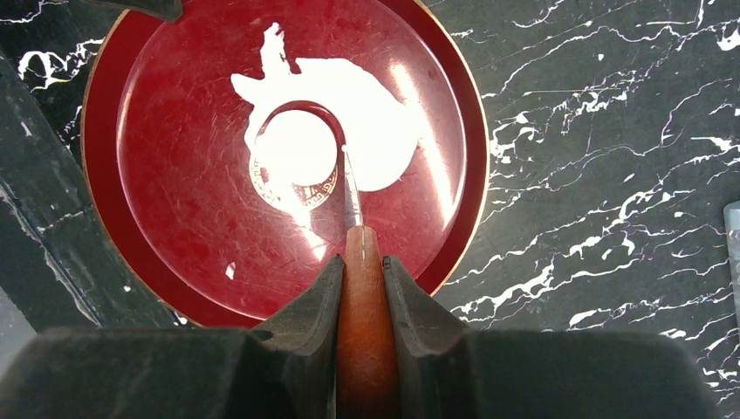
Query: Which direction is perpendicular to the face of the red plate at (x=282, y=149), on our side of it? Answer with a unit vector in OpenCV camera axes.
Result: [0.03, 0.26, -0.97]
